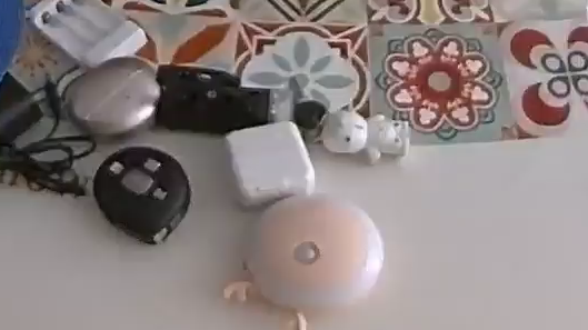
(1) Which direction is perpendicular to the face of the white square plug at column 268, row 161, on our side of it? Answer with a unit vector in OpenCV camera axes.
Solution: (0.06, -0.45, -0.89)
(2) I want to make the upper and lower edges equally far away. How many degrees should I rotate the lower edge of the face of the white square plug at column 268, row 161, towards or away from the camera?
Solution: Turn it 27 deg away from the camera
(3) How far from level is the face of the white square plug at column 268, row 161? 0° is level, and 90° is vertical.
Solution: 3 deg
